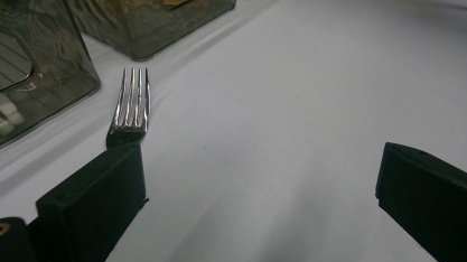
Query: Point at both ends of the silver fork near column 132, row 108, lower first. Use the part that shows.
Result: column 124, row 150 and column 140, row 67
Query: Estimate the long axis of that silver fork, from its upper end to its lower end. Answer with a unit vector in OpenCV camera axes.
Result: [0.12, 0.76, -0.63]
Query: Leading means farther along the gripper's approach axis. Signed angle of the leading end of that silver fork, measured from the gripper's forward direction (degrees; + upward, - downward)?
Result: 33
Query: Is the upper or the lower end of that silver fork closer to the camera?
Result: lower
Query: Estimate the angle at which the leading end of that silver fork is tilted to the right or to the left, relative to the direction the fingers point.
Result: 9 deg left
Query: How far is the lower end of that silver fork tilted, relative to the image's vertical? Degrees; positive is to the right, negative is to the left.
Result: -11
